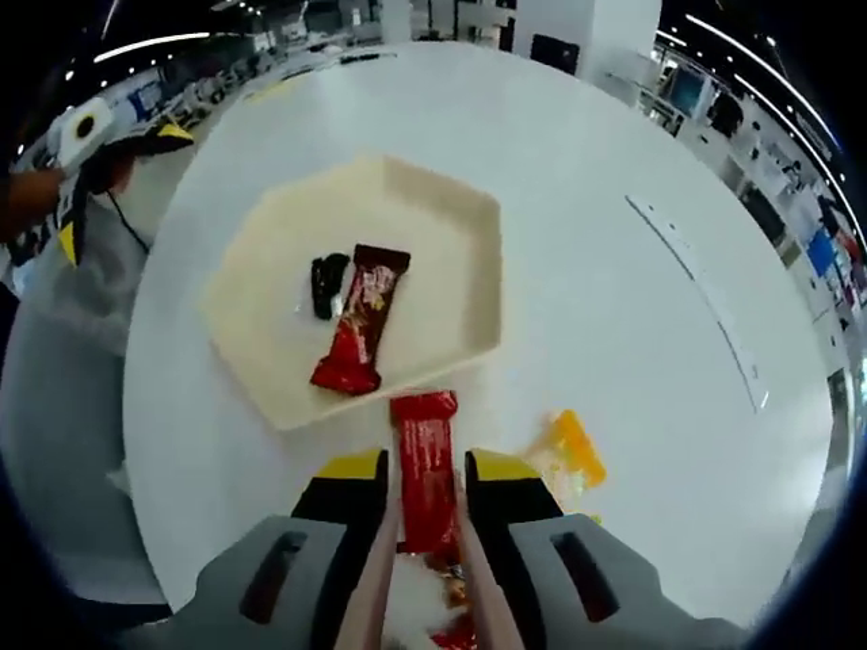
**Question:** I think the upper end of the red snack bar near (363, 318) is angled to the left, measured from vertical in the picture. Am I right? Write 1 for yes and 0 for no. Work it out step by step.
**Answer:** Ends: upper (385, 245); lower (343, 393)
Result: 0

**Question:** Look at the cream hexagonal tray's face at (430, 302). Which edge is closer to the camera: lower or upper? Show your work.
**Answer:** Normal (right, down, forward): [0.01, -0.46, -0.89]
Result: The lower edge

